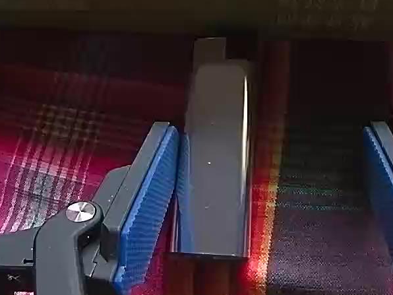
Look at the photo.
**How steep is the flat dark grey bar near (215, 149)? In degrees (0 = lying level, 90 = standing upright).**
0°.

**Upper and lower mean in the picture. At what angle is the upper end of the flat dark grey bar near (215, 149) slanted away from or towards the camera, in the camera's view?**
Away from the camera by 23°.

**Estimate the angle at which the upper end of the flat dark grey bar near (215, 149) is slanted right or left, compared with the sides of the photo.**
Right by 4°.

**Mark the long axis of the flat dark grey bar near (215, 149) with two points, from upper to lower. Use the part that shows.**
(223, 38) and (208, 259)

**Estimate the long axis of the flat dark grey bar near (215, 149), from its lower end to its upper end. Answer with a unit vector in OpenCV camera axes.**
(0.09, -0.93, 0.36)

